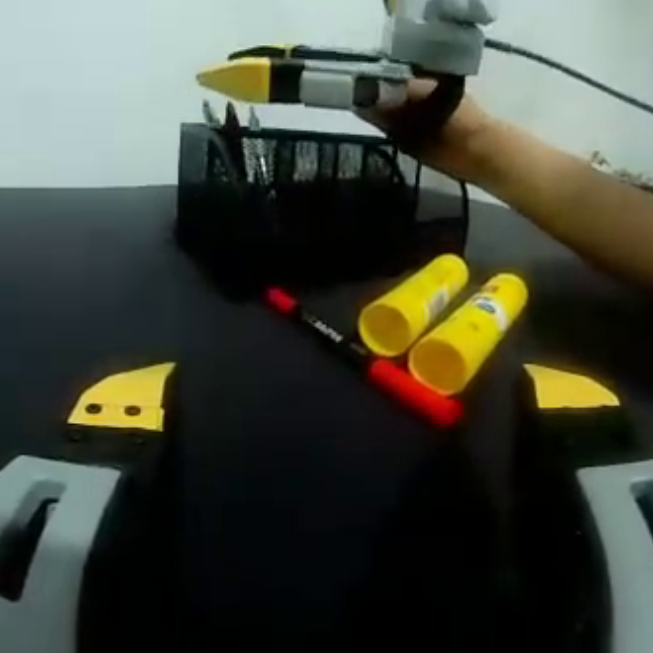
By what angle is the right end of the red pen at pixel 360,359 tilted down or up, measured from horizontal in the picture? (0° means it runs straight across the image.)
35 degrees down
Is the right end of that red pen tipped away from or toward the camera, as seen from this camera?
toward
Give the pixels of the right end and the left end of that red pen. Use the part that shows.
457,421 and 267,290
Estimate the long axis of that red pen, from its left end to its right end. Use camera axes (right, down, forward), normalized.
(0.57, 0.41, -0.71)
